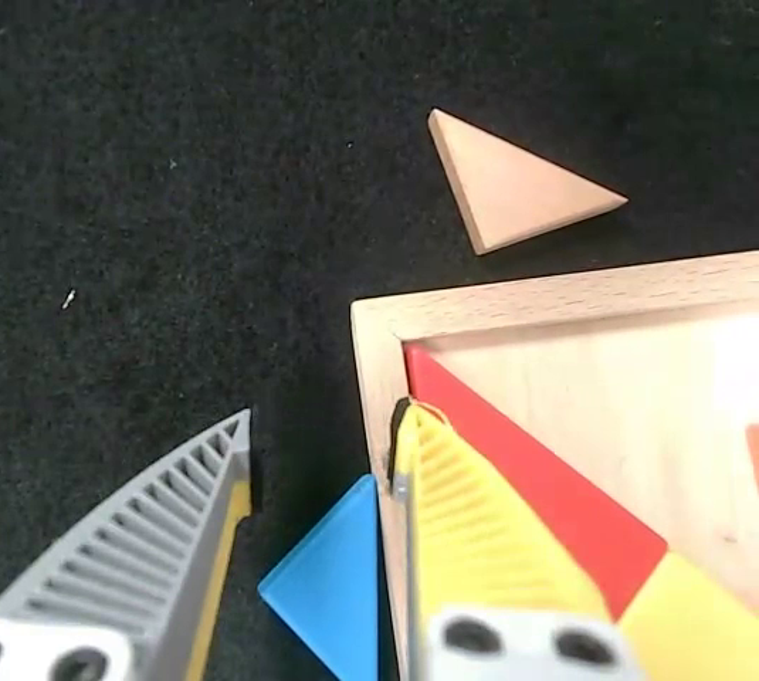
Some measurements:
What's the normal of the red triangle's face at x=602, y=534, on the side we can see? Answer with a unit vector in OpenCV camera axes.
(0.21, -0.13, -0.97)

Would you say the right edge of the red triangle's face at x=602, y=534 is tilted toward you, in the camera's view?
No.

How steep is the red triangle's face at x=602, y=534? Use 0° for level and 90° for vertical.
4 degrees.

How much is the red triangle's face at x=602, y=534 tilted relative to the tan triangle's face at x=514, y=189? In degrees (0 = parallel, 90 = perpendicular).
4 degrees.

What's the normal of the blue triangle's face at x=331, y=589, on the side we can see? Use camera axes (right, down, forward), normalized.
(0.13, -0.21, -0.97)

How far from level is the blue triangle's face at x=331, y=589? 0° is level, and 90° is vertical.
5 degrees.

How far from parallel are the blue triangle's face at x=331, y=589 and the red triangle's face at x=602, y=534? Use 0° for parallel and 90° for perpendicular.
6 degrees.

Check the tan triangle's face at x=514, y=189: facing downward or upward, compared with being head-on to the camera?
Up.

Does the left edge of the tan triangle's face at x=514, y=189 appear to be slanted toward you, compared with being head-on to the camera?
Yes.

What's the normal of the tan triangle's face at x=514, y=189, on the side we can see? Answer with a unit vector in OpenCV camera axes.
(0.14, -0.11, -0.98)

